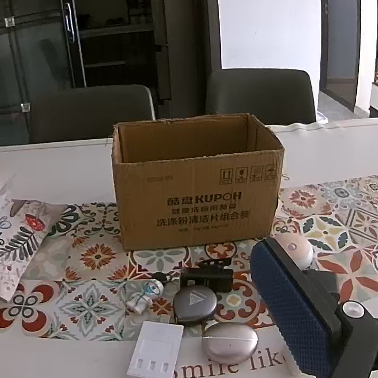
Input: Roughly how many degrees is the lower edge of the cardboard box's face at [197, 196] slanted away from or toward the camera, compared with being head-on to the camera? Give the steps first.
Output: Normal (right, down, forward): [0.15, 0.54, -0.83]
Result: 35 deg away.
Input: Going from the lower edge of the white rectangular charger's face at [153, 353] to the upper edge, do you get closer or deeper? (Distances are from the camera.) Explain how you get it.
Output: Normal (right, down, forward): [0.02, -0.81, -0.58]
Result: Deeper.
